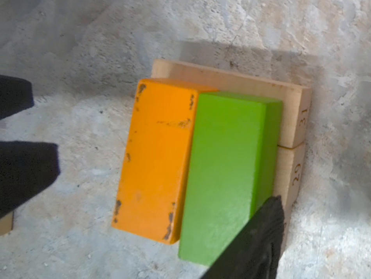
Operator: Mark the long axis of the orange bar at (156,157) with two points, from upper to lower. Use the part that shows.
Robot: (167,78) and (143,250)
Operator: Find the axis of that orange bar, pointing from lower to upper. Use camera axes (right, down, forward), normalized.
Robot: (0.06, -0.97, -0.24)
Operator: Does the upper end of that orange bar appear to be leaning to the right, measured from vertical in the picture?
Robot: Yes
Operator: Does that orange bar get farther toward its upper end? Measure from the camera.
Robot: No
